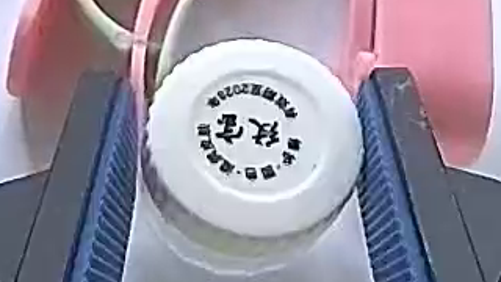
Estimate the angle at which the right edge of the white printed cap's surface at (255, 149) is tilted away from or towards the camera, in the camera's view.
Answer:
7 degrees away.
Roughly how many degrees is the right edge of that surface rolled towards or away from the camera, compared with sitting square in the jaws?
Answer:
5 degrees away.
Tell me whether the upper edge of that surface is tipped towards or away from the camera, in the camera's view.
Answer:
Away.
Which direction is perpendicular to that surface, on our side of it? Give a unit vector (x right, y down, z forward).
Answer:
[0.10, -0.31, -0.94]
